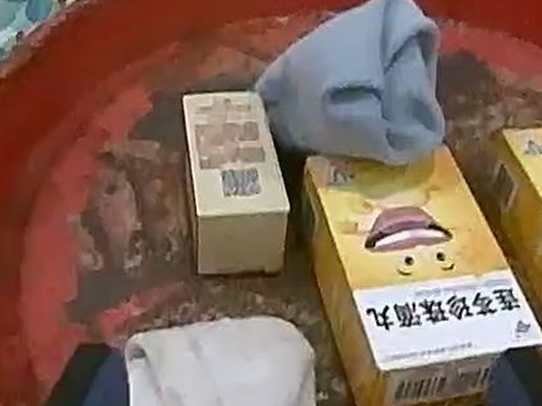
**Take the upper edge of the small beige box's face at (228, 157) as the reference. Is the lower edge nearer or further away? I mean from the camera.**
nearer

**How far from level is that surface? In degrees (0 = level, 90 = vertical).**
1°

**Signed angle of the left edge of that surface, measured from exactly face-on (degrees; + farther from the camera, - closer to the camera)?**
-1

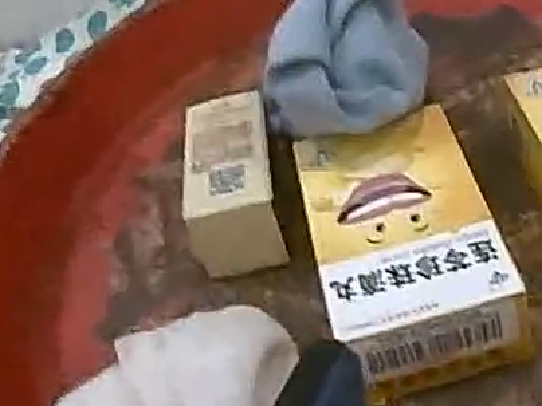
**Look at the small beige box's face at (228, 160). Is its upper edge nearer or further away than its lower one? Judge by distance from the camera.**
further away

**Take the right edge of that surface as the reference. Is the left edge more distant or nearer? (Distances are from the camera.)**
more distant

